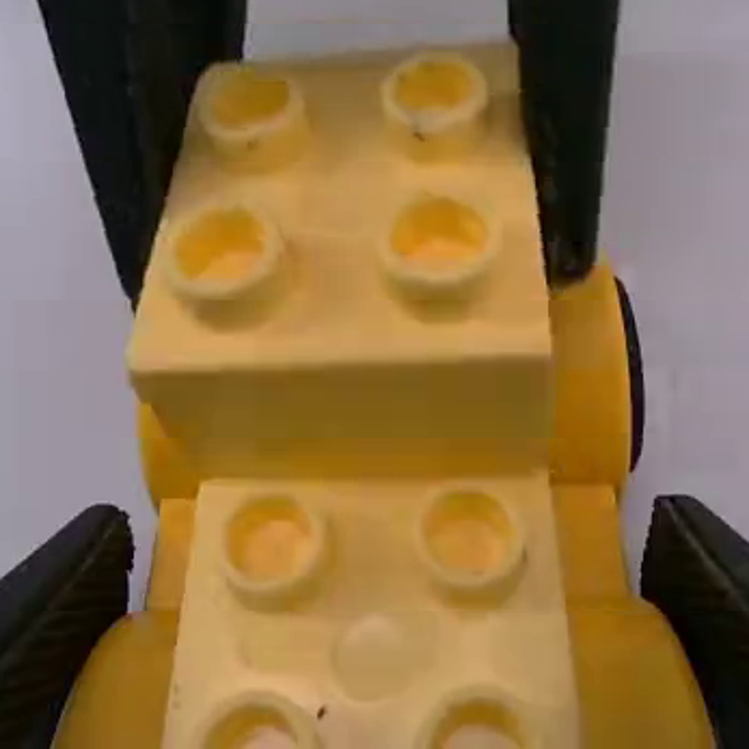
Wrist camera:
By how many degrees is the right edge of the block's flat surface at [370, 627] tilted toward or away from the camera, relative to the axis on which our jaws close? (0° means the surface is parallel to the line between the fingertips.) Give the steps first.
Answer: Normal (right, down, forward): x=-0.12, y=-0.48, z=-0.87
Line between the fingertips: x=1.00, y=-0.01, z=-0.04
Result: 5 degrees toward
